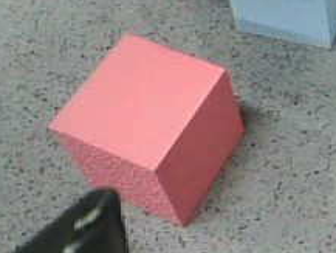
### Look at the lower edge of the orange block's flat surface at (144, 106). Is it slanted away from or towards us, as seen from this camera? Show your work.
Normal (right, down, forward): x=-0.24, y=-0.52, z=-0.82
Result: towards

